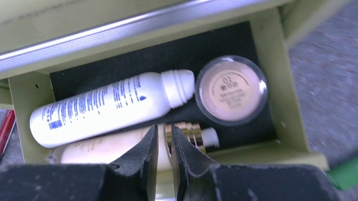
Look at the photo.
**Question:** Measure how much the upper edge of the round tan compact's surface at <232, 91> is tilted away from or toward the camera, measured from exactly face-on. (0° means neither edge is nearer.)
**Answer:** Away by 4 degrees.

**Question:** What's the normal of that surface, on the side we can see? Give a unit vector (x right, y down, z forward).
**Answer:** [-0.06, -0.03, -1.00]

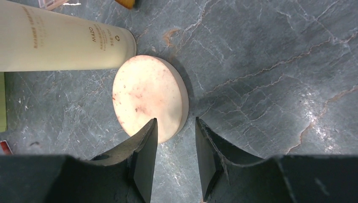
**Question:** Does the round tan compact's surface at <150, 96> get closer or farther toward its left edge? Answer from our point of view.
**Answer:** Farther.

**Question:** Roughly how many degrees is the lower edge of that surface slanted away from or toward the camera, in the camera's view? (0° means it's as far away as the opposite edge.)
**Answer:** Away by 11 degrees.

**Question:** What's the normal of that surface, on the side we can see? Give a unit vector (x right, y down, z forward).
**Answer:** [-0.49, 0.17, -0.85]

